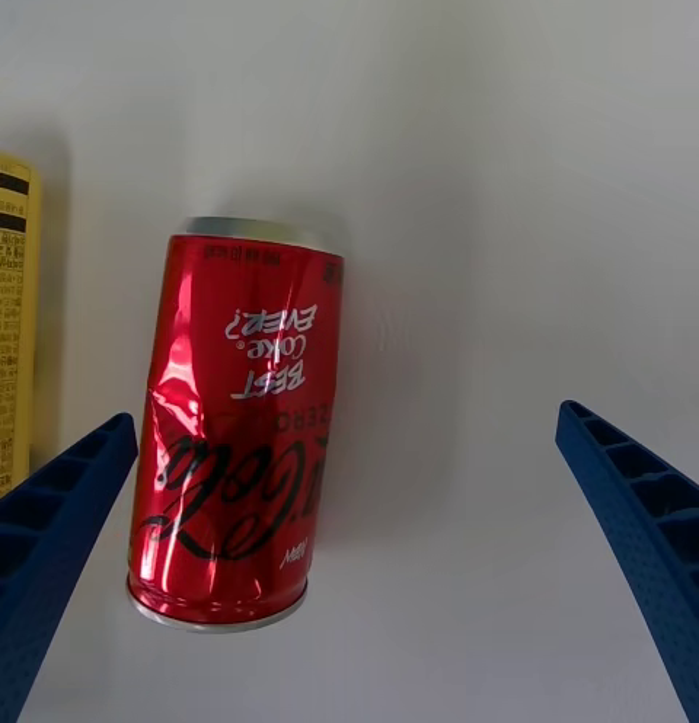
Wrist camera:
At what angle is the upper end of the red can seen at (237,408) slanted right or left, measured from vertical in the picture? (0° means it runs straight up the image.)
right by 8°
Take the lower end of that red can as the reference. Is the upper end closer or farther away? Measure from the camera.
closer
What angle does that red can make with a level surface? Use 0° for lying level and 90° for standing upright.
1°
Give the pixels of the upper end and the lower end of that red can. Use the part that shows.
(264,222) and (206,630)
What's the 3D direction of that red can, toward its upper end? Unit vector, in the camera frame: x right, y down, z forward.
[0.13, -0.99, -0.09]
